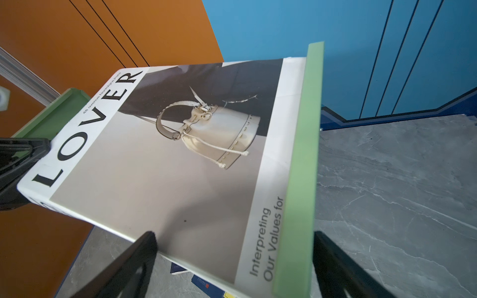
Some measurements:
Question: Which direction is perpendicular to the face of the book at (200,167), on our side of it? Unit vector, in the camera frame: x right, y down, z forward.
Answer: (-0.23, -0.53, -0.82)

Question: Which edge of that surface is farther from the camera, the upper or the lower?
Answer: the upper edge

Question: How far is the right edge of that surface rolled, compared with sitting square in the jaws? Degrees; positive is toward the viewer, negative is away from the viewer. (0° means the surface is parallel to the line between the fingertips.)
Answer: 15

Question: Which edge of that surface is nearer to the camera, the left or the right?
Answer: the right edge

